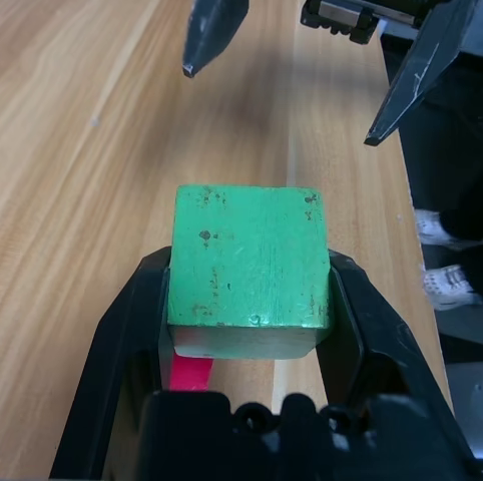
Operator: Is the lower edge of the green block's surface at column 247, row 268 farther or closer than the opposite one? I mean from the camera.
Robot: closer
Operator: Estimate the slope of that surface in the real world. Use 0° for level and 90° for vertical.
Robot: 8 deg
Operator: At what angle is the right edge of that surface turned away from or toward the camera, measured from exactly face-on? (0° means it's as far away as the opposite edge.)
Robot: 7 deg away from the camera
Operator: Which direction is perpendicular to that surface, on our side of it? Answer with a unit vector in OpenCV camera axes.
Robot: x=0.10, y=-0.49, z=-0.86
